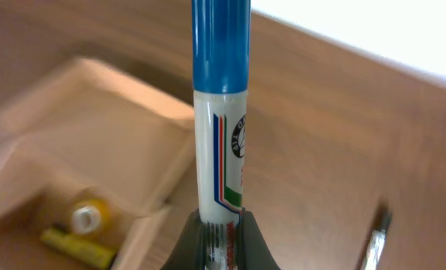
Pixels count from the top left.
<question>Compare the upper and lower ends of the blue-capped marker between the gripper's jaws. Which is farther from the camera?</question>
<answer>the lower end</answer>
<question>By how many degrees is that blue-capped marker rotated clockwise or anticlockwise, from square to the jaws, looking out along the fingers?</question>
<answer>0°</answer>
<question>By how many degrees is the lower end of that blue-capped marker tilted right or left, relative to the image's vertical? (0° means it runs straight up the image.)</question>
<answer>0°</answer>
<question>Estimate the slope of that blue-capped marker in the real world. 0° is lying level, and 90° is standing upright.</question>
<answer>25°</answer>
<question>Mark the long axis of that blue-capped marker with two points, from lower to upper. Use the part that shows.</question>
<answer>(220, 269) and (221, 0)</answer>
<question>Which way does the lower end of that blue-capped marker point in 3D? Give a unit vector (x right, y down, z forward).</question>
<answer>[-0.01, 0.96, 0.29]</answer>
